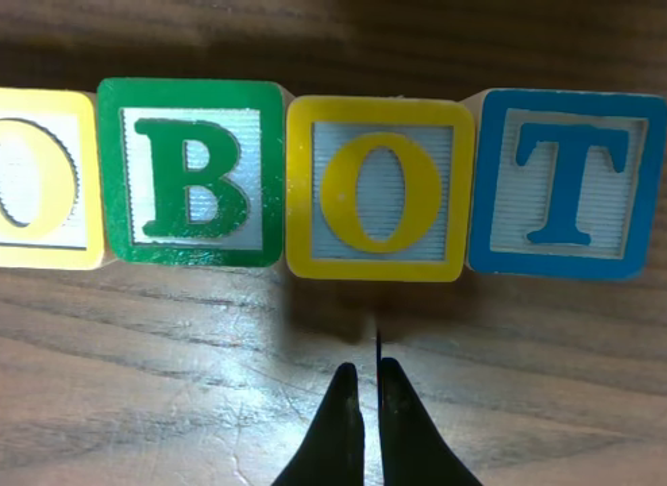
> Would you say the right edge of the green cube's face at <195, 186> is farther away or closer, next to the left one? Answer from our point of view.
Closer
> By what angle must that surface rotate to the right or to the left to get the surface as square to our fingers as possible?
Turn it 1° right
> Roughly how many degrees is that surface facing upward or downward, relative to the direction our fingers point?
13° up
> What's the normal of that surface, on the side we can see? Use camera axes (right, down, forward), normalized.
x=-0.07, y=0.21, z=-0.97
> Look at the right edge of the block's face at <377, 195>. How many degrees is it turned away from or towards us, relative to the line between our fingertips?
1° towards
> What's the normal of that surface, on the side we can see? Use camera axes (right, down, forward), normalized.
x=-0.08, y=0.22, z=-0.97
